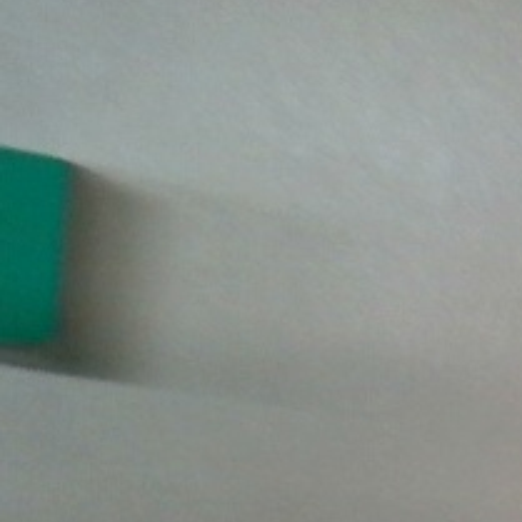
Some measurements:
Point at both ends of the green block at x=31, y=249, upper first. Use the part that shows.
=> x=34, y=153 and x=29, y=344
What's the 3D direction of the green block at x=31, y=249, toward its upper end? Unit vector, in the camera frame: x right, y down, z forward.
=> x=0.08, y=-0.99, z=-0.08
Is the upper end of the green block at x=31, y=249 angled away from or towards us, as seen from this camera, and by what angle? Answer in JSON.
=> {"direction": "towards", "degrees": 5}
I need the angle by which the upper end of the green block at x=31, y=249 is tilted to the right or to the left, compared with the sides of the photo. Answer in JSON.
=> {"direction": "right", "degrees": 2}
